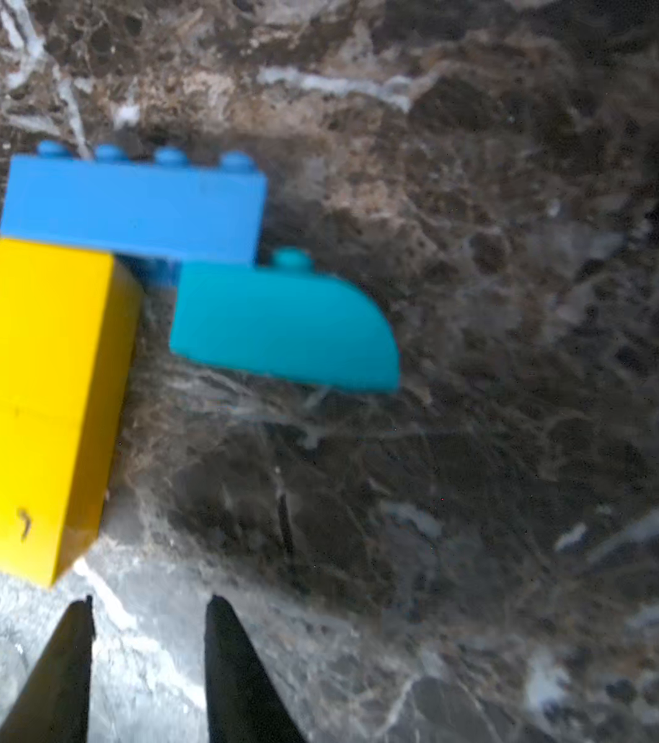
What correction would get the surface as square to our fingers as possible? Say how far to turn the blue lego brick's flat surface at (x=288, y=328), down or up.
turn it 25° down

